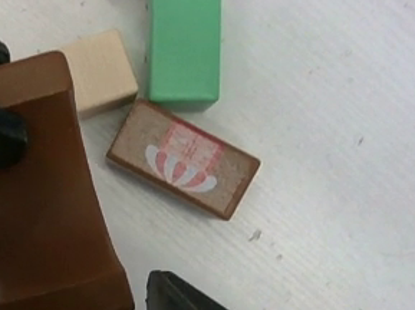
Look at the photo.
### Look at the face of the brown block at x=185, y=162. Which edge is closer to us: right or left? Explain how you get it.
Normal (right, down, forward): x=0.18, y=-0.07, z=-0.98
Result: the left edge

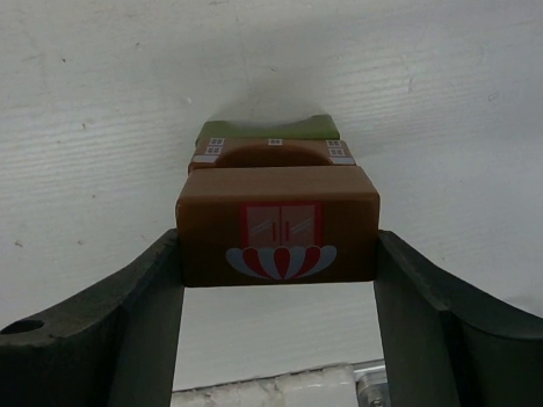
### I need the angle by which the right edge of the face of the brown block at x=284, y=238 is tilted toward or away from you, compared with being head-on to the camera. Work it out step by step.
Normal (right, down, forward): x=0.01, y=0.38, z=-0.93
Result: away from me by 3°

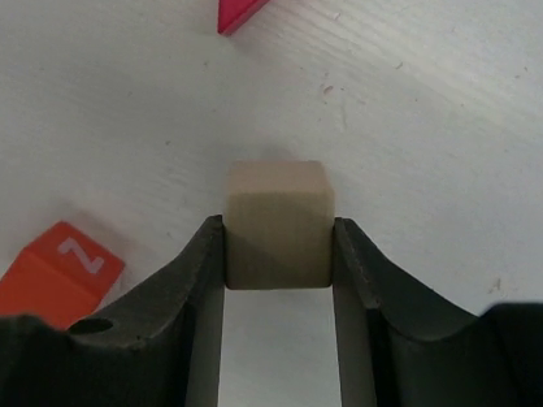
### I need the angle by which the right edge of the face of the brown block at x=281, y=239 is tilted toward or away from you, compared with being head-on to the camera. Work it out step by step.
Normal (right, down, forward): x=0.02, y=0.30, z=-0.95
Result: away from me by 2°

